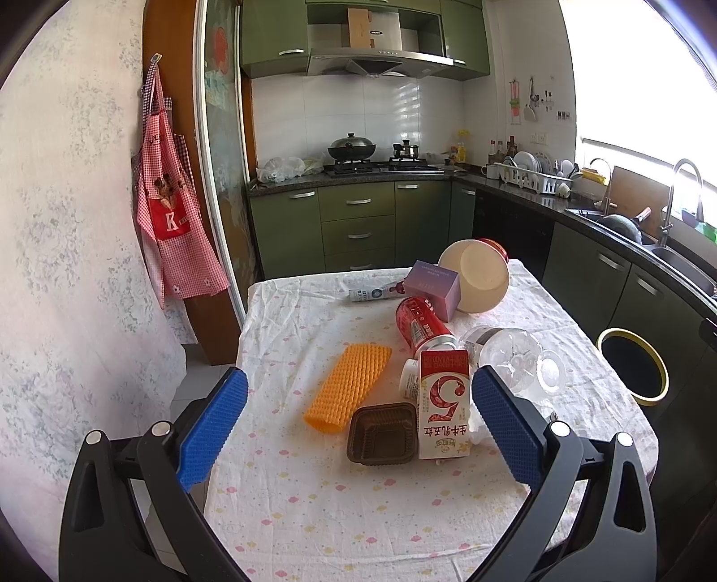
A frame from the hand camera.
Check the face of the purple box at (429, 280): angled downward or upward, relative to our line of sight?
upward
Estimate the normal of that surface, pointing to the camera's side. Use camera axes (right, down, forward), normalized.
x=-0.30, y=-0.57, z=-0.76
